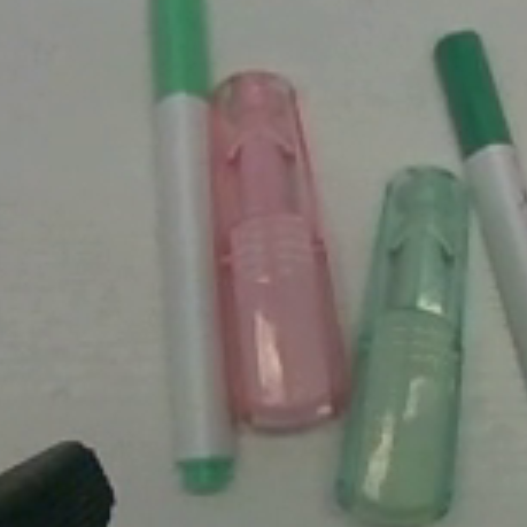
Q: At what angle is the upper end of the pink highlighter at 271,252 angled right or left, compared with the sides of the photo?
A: 7 degrees left
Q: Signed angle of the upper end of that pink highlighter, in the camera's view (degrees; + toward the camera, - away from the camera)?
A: -16
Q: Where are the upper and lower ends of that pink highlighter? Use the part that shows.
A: 248,73 and 293,429
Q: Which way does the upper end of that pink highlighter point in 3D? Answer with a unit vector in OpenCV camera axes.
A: (-0.11, -0.96, 0.27)
